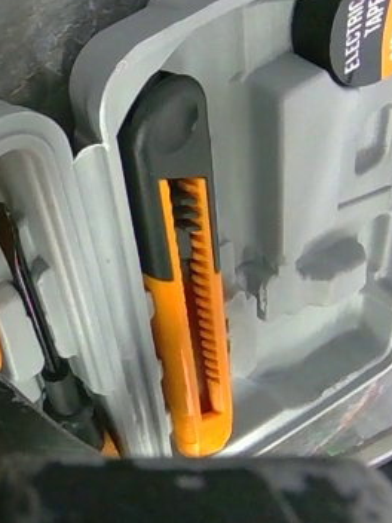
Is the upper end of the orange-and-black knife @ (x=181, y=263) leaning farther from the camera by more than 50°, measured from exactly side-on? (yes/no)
no
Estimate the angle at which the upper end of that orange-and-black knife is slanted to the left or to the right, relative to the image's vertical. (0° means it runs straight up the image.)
left by 8°
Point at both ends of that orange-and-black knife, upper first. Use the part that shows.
(x=156, y=78) and (x=206, y=455)
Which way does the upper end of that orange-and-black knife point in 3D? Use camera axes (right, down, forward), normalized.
(-0.09, -0.80, -0.60)
